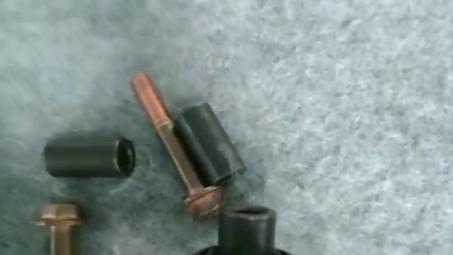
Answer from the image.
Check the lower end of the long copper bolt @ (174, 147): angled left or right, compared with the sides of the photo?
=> right
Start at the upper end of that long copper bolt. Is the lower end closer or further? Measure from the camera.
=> closer
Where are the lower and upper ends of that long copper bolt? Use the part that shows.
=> (209, 214) and (136, 73)
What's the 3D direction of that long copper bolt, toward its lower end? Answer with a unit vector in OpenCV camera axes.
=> x=0.45, y=0.79, z=-0.41
